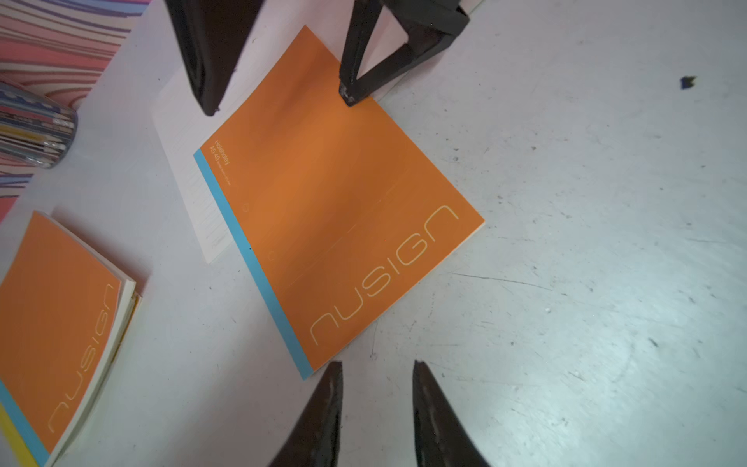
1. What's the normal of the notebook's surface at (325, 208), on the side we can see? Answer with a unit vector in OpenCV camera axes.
(-0.32, -0.17, -0.93)
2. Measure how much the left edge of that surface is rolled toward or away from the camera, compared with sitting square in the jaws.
Away by 18°.
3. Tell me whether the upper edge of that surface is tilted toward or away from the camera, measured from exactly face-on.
Away.
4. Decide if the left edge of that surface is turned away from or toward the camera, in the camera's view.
Away.
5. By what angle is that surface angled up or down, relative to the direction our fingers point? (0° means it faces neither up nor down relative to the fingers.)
Up by 38°.
